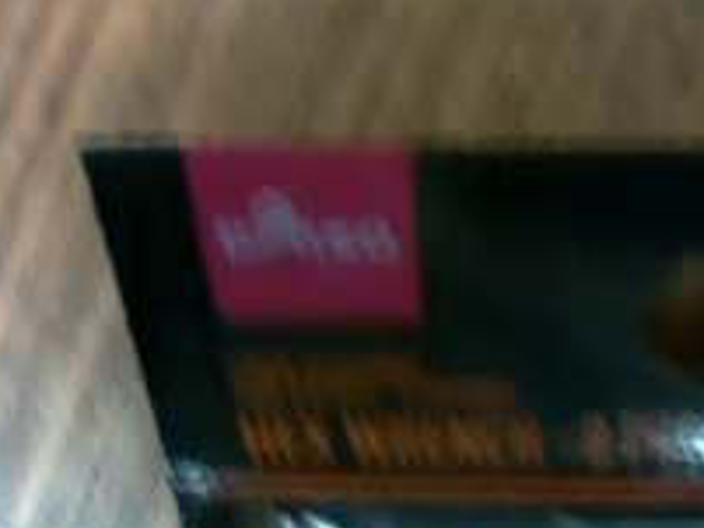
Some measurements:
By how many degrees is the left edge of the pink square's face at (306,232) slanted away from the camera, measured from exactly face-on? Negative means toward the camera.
7

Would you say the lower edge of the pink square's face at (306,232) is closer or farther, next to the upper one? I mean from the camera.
farther

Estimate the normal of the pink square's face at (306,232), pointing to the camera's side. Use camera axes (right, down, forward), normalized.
(-0.08, 0.50, -0.86)

